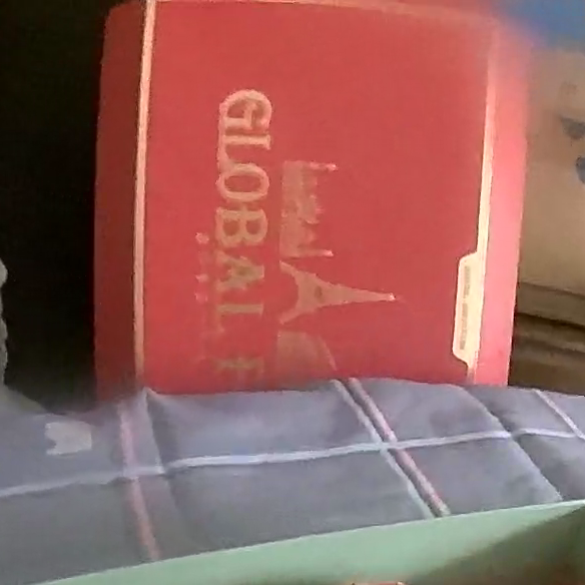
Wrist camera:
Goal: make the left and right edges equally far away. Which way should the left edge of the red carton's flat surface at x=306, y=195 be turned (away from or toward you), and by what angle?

turn it away from me by 8°

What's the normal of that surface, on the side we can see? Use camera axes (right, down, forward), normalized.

[0.12, 0.05, -0.99]

